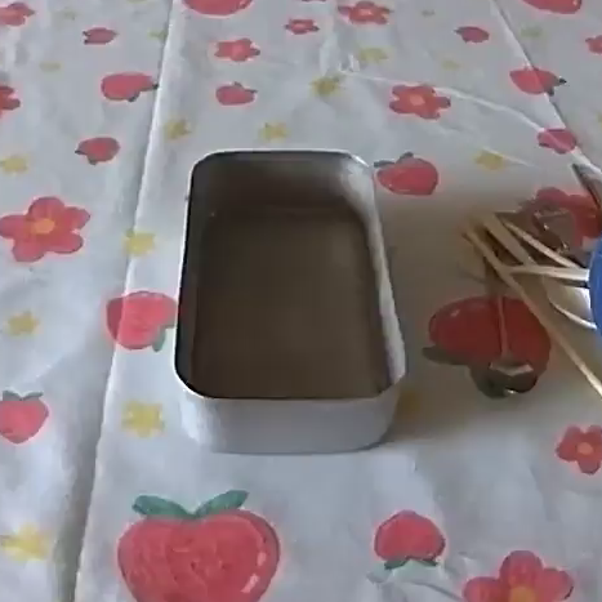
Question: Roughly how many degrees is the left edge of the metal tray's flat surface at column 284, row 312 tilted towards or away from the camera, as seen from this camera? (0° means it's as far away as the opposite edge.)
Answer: Towards by 2 degrees

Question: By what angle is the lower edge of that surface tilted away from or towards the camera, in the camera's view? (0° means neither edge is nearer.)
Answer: Towards by 40 degrees

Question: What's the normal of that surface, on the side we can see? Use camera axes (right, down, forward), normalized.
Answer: [0.04, -0.66, -0.75]

